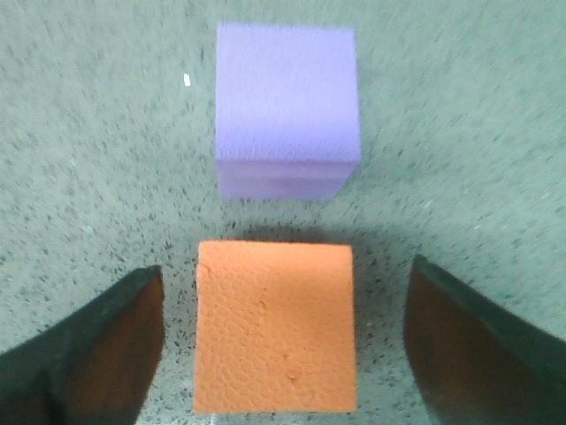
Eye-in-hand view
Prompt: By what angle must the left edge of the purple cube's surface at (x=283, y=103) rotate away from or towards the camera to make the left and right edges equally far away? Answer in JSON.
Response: {"turn": "away", "degrees": 5}

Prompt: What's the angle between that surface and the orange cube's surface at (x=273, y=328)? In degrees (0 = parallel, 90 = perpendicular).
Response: 3°.

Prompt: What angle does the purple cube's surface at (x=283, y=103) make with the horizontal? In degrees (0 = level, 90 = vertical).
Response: 2°.

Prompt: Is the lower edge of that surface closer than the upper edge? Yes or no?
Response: Yes.

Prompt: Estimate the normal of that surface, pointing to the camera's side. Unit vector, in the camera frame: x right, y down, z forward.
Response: [0.07, -0.19, -0.98]

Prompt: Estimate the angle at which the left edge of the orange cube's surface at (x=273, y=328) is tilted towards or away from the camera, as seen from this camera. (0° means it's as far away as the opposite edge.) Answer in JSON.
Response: {"direction": "towards", "degrees": 3}

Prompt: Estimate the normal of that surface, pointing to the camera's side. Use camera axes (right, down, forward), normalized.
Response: [0.07, -0.24, -0.97]

